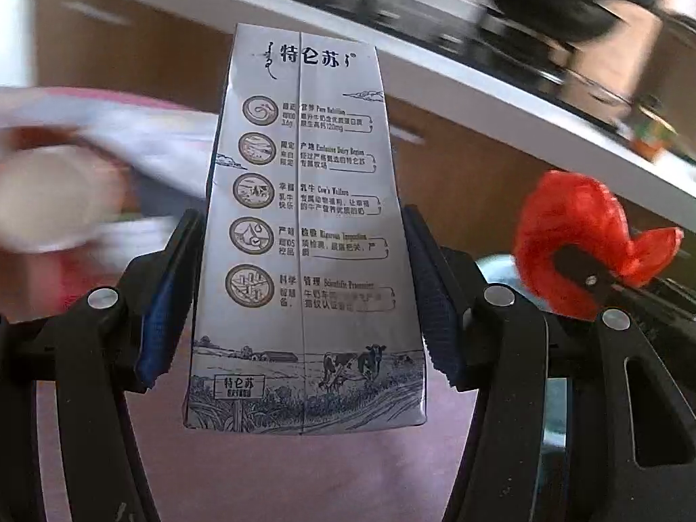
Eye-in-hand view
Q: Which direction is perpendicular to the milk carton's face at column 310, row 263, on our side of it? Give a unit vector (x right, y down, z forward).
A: [0.24, -0.31, -0.92]
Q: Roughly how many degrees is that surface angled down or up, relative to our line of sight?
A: 18° up
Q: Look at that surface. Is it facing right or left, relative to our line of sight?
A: right
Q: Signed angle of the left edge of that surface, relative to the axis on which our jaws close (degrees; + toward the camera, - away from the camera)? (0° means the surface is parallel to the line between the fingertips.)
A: 8
